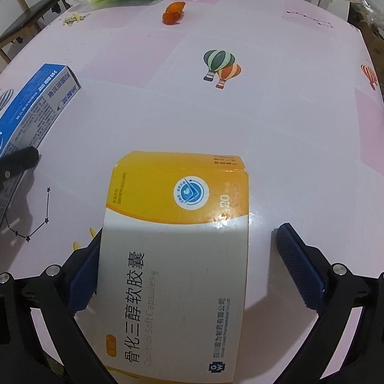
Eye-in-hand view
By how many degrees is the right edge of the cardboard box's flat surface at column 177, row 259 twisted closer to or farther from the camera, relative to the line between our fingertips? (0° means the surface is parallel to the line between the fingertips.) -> closer by 3°
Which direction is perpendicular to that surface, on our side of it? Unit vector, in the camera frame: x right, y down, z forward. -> x=-0.06, y=-0.27, z=-0.96
